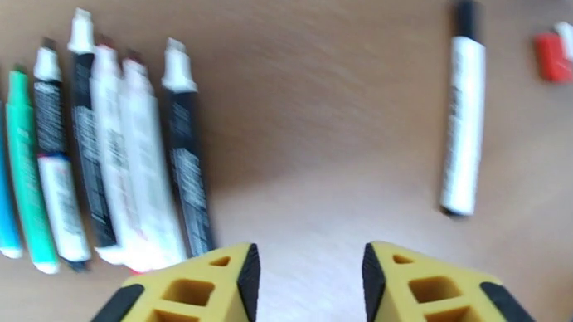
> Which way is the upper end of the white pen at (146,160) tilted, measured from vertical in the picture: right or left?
Left.
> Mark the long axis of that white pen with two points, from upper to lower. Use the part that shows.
(132,51) and (172,266)
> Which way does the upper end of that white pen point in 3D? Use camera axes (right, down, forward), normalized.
(-0.20, -0.98, -0.05)
